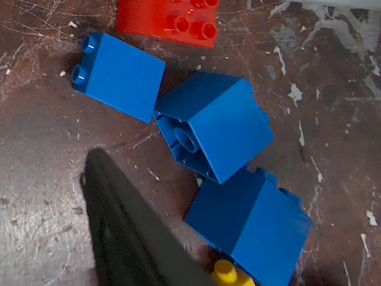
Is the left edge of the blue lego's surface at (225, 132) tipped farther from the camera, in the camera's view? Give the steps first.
Normal (right, down, forward): x=0.61, y=0.21, z=-0.76
Result: no
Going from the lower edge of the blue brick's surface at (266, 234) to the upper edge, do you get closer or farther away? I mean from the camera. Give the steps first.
Normal (right, down, forward): x=0.60, y=0.19, z=-0.77
Result: closer
